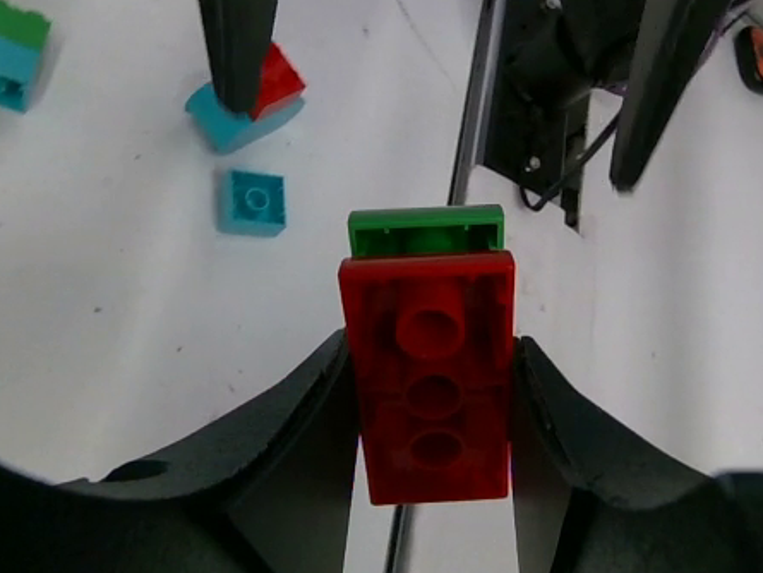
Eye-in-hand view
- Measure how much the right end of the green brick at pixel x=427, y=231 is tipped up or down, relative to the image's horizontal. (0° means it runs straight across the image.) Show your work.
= Ends: right x=503, y=226; left x=349, y=235
Result: 3 degrees up
